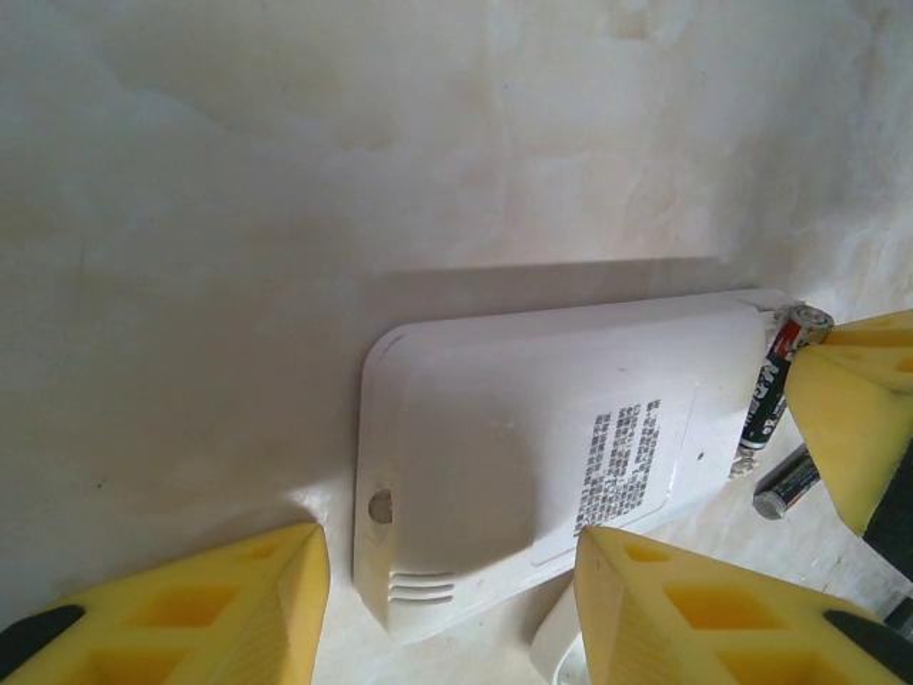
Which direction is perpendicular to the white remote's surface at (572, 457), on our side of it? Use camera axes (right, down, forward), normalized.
[0.57, 0.28, -0.77]
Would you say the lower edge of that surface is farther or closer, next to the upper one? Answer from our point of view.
Farther.
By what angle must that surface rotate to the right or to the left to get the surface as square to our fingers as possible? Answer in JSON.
{"turn": "left", "degrees": 35}
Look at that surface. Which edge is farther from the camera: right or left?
Right.
